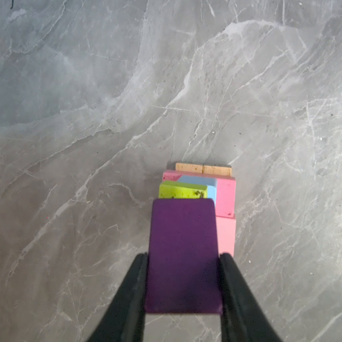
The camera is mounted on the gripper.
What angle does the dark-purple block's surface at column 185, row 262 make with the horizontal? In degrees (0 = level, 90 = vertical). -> 35°
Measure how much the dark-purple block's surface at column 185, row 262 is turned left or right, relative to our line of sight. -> 2° left
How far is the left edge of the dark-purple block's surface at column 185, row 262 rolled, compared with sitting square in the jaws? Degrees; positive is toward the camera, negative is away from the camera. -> -3
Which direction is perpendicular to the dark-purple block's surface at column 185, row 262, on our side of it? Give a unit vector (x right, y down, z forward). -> x=-0.10, y=-0.45, z=-0.89
